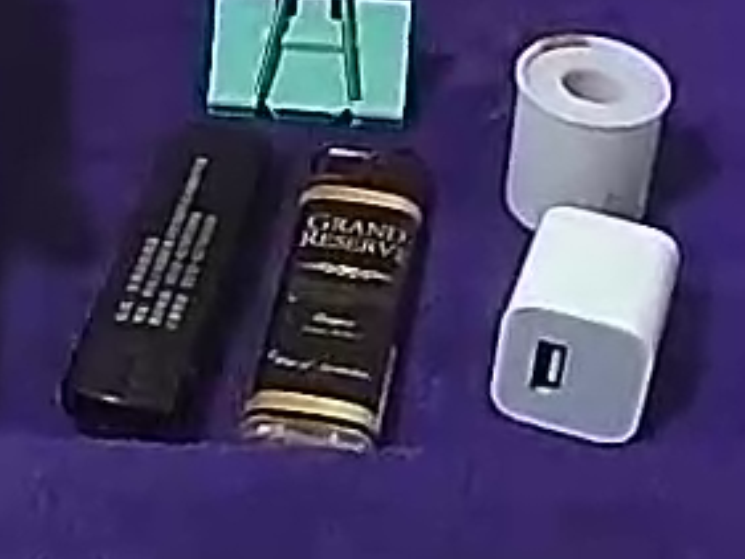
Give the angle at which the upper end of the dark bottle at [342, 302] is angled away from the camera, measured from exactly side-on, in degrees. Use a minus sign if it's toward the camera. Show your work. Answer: Ends: upper [374, 152]; lower [310, 451]
Axis, lower to upper (right, down, forward): [0.13, -0.66, 0.74]
Result: 47
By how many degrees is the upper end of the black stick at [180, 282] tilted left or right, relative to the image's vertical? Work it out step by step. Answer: Ends: upper [250, 123]; lower [111, 441]
Result: 24 degrees right
